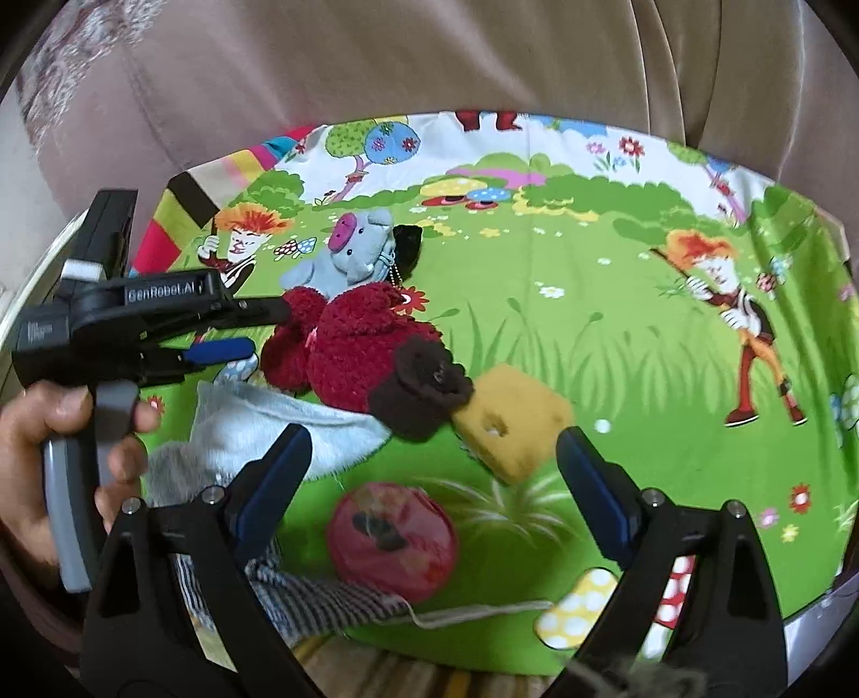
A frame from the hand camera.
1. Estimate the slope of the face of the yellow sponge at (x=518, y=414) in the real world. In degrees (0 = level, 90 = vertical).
5 deg
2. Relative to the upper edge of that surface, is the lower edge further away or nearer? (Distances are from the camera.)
nearer
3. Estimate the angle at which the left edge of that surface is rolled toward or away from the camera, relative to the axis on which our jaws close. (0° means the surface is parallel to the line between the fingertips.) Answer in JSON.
{"direction": "away", "degrees": 12}
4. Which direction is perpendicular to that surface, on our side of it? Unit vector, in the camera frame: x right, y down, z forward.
(-0.22, -0.61, -0.76)
